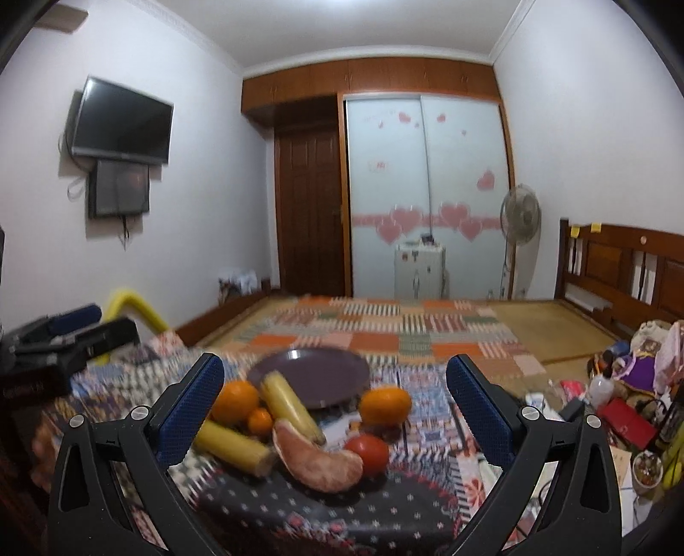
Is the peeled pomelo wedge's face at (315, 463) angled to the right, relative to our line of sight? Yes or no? no
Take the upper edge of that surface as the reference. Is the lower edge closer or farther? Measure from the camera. closer
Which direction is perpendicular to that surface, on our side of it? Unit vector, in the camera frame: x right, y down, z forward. (-0.30, -0.72, -0.62)
